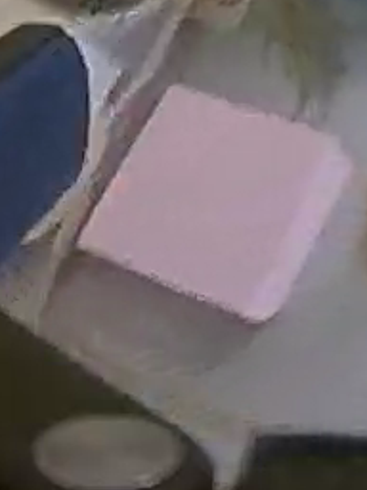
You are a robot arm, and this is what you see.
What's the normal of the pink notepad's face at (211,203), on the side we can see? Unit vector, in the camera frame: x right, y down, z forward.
[-0.28, -0.39, -0.88]
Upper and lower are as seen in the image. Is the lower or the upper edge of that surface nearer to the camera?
The lower edge
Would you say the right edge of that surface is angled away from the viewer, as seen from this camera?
No
